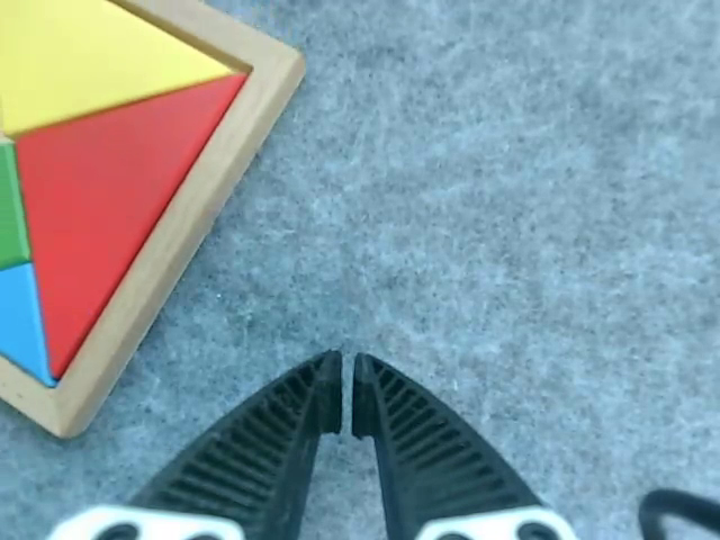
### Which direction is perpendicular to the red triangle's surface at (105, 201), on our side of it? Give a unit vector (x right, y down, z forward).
[-0.07, -0.13, -0.99]

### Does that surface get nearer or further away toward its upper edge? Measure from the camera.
Further away

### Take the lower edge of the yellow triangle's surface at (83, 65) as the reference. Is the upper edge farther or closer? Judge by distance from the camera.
Farther

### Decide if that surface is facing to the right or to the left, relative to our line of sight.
To the left

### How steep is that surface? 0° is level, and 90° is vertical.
0°

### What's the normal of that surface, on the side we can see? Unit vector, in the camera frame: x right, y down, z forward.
[-0.08, -0.13, -0.99]

